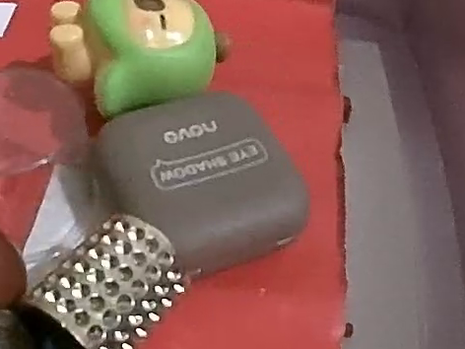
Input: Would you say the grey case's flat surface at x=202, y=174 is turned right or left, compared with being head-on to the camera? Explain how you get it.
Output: Normal (right, down, forward): [0.19, -0.64, -0.75]
Result: Right
